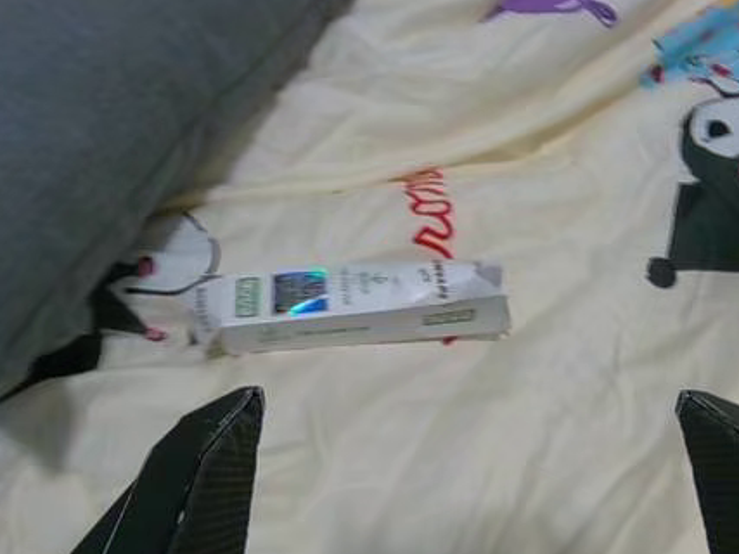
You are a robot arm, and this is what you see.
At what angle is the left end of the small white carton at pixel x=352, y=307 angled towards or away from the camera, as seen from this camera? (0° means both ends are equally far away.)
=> 1° towards the camera
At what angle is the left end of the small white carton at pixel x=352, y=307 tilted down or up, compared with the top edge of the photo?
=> 4° down
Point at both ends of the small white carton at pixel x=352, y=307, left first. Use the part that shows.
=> x=190, y=319 and x=508, y=295
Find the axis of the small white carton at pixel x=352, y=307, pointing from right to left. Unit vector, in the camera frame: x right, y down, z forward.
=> [-1.00, 0.07, -0.04]
